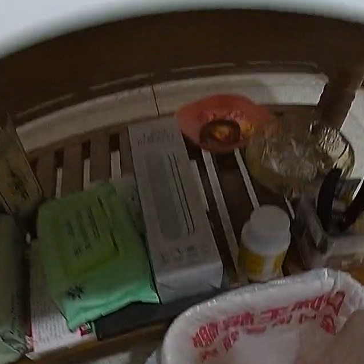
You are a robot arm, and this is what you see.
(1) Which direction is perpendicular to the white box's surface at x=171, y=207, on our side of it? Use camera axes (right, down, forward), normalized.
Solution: x=-0.03, y=-0.69, z=-0.72
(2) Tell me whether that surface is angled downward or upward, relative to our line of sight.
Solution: Up
